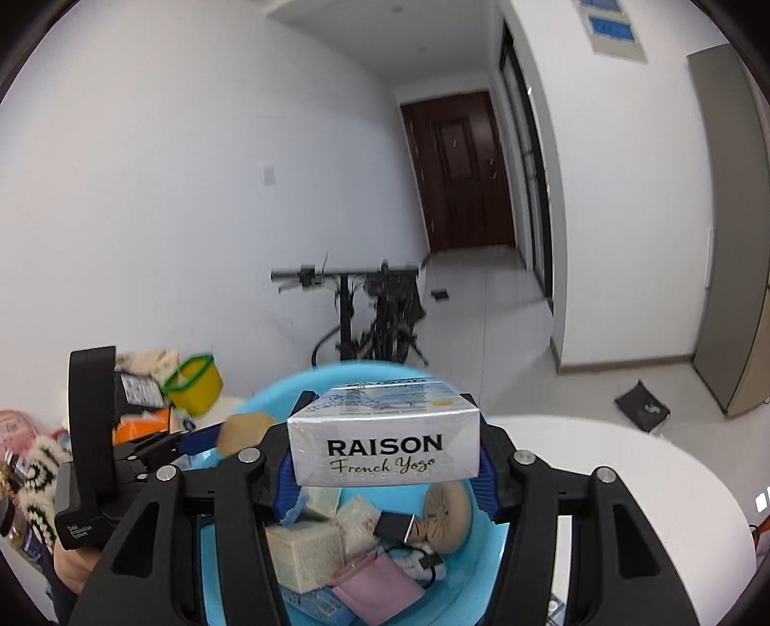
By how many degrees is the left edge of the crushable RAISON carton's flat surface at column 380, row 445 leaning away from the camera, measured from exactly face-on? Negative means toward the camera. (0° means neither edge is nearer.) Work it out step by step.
Normal (right, down, forward): (0.03, -0.06, -1.00)
Result: -1
